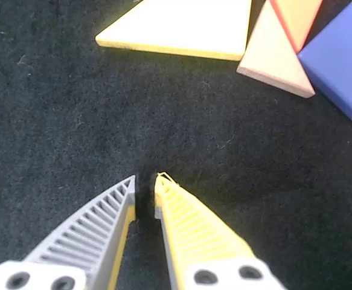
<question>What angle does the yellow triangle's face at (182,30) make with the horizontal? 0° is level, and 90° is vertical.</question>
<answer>0 degrees</answer>
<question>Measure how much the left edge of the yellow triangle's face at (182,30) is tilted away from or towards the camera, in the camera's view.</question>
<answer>3 degrees towards the camera</answer>
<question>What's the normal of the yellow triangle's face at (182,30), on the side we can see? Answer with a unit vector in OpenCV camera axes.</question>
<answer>[0.03, -0.04, -1.00]</answer>
